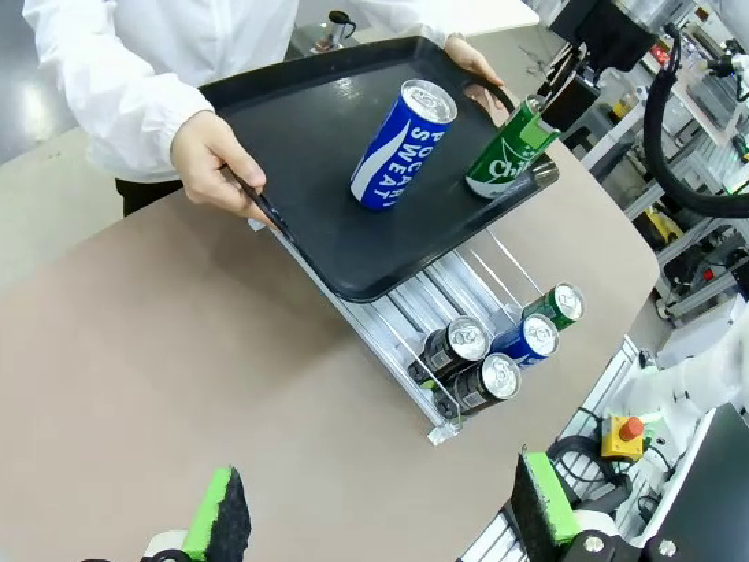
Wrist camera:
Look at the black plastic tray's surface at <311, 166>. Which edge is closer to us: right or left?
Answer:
Left
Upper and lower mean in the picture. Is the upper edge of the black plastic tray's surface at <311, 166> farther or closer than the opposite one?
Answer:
Farther
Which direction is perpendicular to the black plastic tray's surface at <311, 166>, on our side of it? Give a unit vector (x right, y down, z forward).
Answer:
[0.33, -0.46, -0.82]
